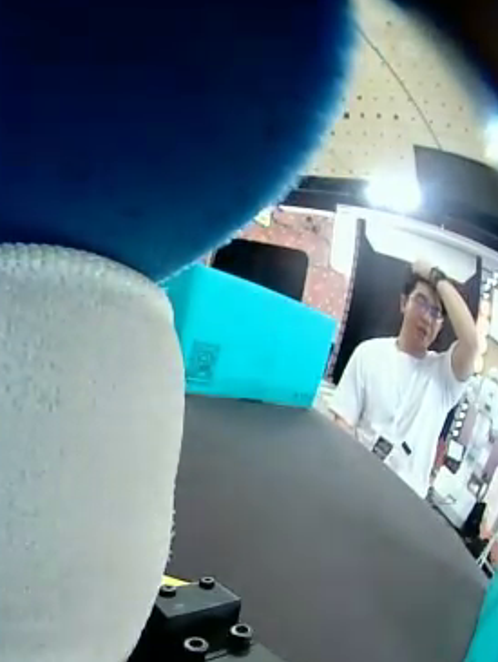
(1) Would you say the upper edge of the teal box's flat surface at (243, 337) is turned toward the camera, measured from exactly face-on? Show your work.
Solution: Normal (right, down, forward): (0.67, 0.29, -0.69)
Result: Yes
